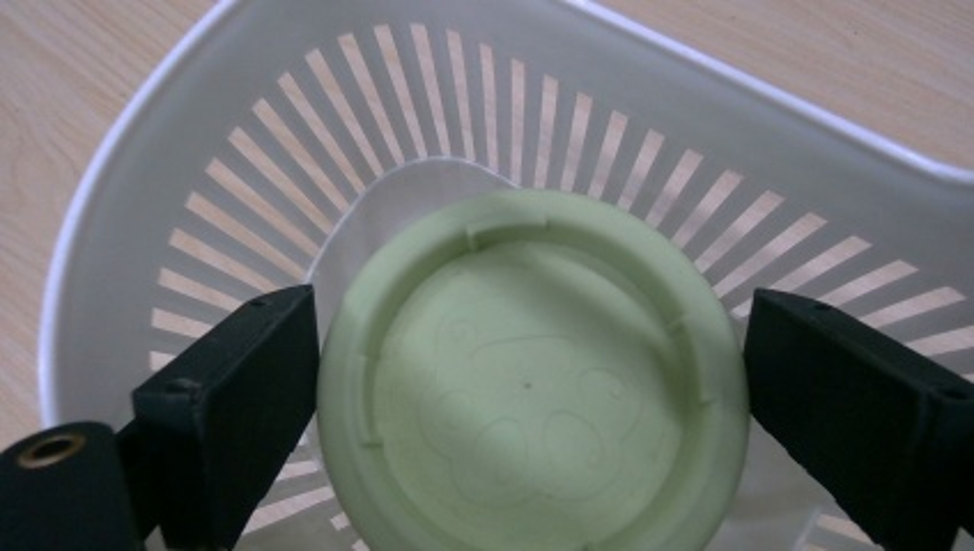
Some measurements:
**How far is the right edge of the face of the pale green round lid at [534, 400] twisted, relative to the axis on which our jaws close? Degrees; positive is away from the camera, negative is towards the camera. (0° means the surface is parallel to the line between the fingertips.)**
-2

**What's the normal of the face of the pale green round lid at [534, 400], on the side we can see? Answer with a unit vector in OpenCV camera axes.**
x=-0.03, y=-0.32, z=-0.95

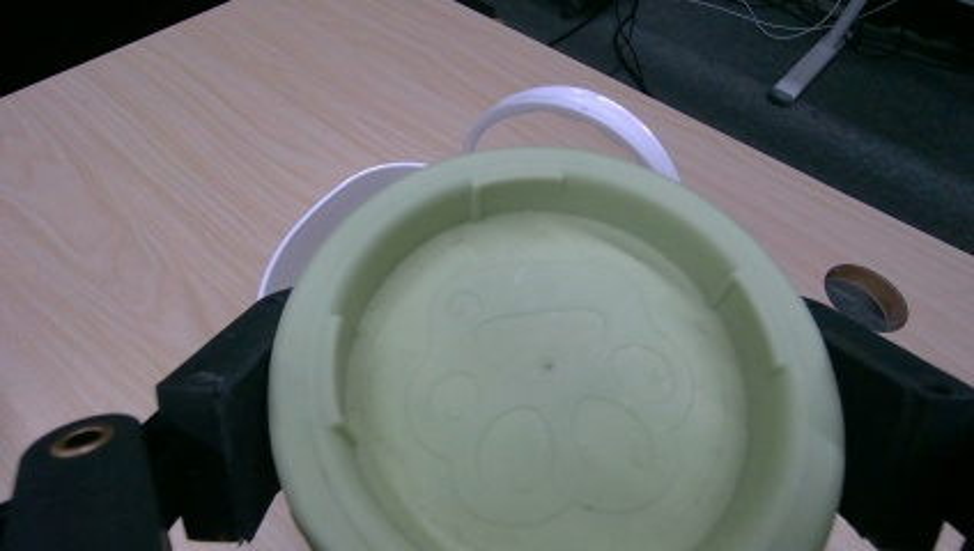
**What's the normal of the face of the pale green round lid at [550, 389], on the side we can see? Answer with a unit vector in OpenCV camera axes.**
x=0.02, y=-0.44, z=-0.90

